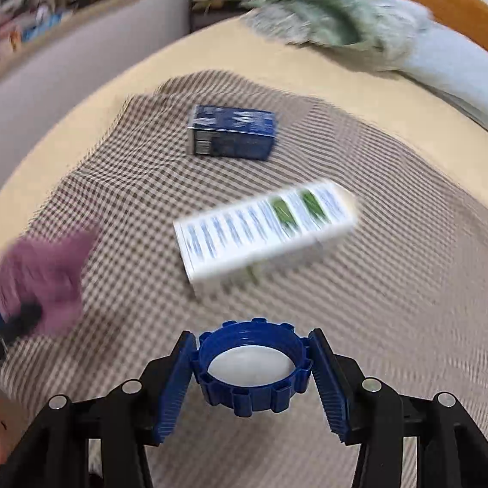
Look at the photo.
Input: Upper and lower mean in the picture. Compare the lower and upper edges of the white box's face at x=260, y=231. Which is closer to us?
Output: lower
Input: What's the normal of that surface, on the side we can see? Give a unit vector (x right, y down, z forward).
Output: [0.02, -0.45, -0.89]
